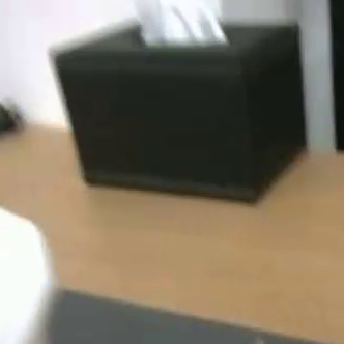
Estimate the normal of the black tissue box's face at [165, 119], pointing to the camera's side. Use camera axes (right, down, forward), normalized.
[-0.56, 0.33, -0.76]
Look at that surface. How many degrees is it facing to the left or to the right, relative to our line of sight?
left by 36 deg
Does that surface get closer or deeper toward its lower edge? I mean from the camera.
deeper
